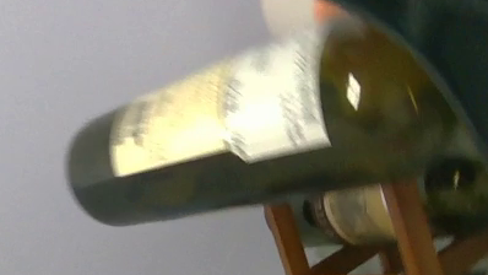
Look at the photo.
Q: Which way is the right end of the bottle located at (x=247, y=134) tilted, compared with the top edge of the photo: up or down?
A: up
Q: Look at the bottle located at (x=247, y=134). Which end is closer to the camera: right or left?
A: right
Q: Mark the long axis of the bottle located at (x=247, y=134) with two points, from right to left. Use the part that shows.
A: (x=460, y=75) and (x=70, y=184)
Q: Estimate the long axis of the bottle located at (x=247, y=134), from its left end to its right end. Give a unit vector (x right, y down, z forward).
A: x=0.82, y=-0.21, z=-0.53
